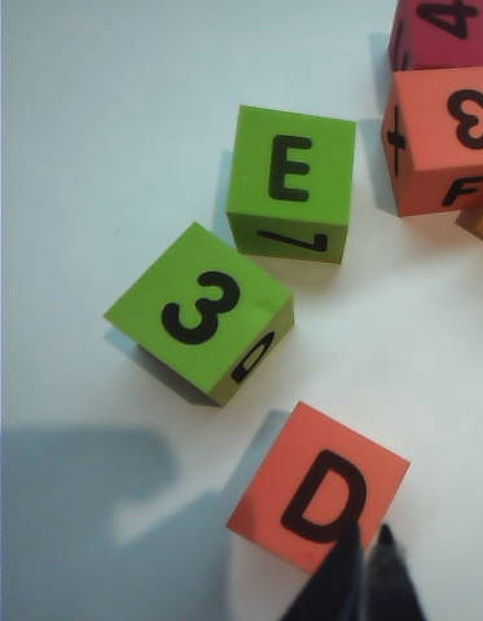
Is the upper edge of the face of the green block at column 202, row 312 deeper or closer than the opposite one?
deeper
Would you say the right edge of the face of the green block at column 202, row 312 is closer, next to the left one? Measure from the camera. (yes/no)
yes
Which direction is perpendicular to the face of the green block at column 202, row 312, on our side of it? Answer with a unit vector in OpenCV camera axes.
(-0.09, -0.26, -0.96)
